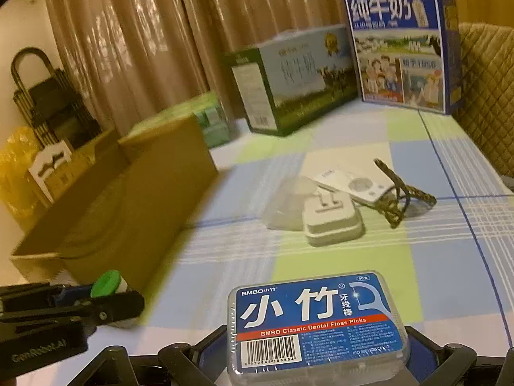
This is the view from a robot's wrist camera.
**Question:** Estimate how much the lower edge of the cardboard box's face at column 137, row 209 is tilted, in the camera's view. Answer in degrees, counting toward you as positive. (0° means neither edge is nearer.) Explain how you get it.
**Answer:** Normal (right, down, forward): [0.91, -0.08, -0.40]
Result: 7

